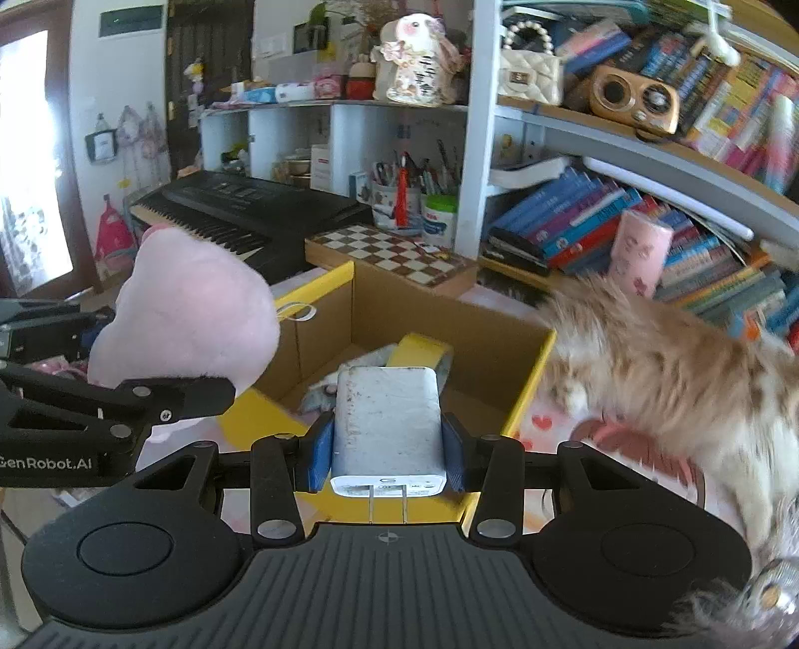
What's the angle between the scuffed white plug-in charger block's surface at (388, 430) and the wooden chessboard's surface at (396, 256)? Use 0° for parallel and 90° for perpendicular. 14 degrees
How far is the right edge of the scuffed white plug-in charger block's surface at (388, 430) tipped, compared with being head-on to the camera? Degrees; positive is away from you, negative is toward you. 1
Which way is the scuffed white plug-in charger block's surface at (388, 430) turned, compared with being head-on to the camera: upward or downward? upward
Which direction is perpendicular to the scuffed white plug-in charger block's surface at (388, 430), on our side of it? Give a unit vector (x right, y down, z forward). x=0.04, y=-0.68, z=-0.73
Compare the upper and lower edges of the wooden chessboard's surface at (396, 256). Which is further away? the upper edge
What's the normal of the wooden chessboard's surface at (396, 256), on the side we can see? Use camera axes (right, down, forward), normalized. x=0.06, y=-0.83, z=-0.55
